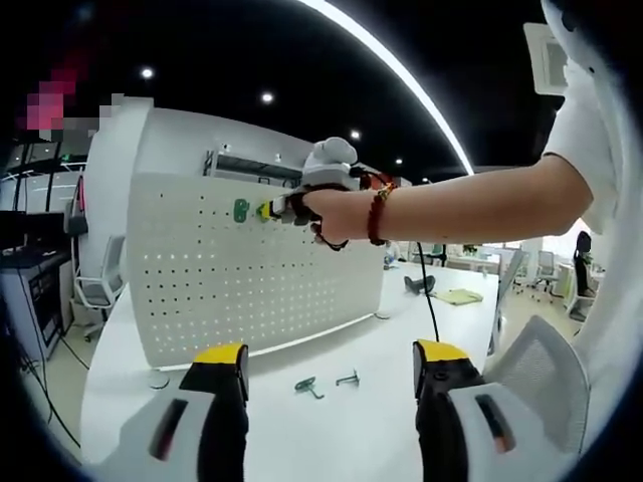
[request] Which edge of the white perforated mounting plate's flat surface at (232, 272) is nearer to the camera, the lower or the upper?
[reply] the upper edge
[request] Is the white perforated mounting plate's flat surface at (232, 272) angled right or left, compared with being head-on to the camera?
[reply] right
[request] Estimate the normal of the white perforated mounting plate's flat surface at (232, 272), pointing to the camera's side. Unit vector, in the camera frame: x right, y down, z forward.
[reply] (0.65, 0.09, -0.76)
